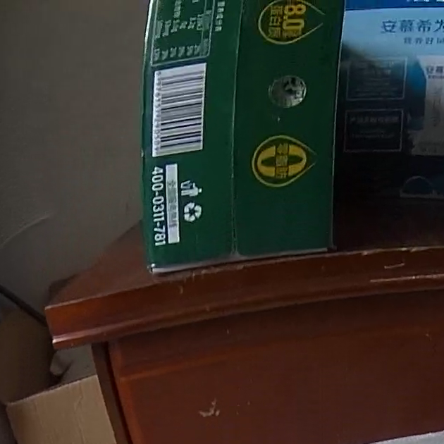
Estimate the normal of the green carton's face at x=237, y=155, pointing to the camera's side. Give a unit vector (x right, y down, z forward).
x=-0.11, y=0.14, z=-0.98
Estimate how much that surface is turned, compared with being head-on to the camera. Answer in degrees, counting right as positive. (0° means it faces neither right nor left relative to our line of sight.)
-5
